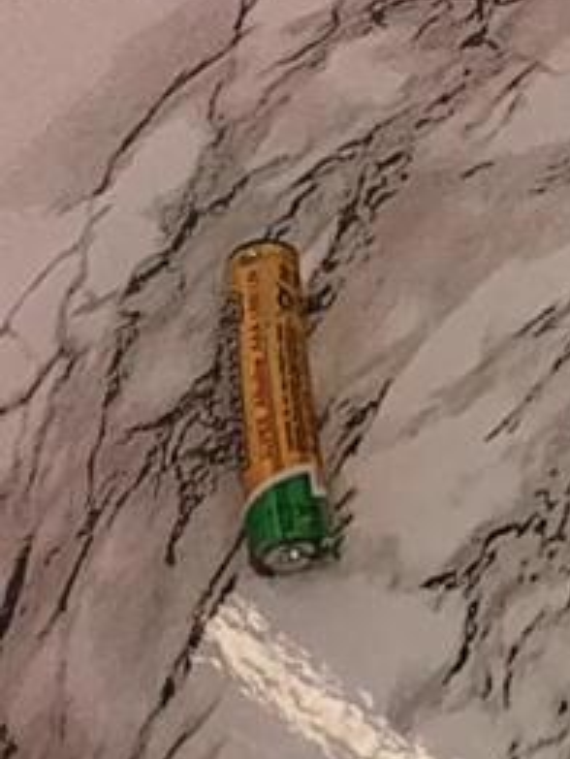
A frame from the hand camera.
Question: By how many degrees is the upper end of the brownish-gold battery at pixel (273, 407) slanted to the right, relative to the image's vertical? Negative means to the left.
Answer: -6

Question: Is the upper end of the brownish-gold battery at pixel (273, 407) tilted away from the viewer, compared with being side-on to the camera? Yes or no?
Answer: yes

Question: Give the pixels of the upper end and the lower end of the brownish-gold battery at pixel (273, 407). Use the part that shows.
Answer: (262, 241) and (296, 571)

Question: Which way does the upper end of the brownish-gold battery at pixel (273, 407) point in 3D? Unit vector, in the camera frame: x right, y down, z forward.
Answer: x=-0.12, y=-0.83, z=0.54

